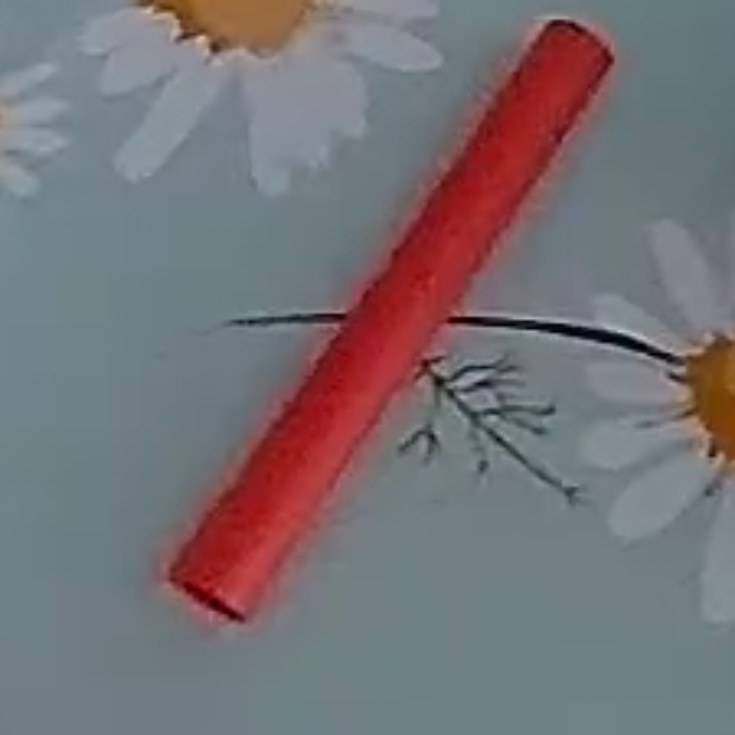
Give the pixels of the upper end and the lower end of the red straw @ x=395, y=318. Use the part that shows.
x=588, y=27 and x=198, y=606
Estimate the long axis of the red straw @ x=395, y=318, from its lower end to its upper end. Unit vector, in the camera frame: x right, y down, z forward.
x=0.53, y=-0.78, z=0.32
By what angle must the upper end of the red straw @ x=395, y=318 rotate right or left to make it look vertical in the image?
turn it left by 34 degrees
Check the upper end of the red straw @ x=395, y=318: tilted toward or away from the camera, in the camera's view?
away
